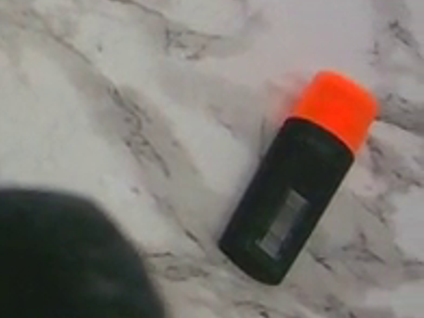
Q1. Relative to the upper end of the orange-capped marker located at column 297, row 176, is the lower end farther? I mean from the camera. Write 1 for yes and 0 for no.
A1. 0

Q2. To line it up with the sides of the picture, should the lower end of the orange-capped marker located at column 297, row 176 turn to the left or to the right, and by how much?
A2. turn it right by 29 deg

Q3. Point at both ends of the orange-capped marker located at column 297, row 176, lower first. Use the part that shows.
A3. column 243, row 272 and column 352, row 79

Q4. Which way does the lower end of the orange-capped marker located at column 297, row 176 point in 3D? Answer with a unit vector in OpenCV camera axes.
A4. [-0.40, 0.71, -0.58]

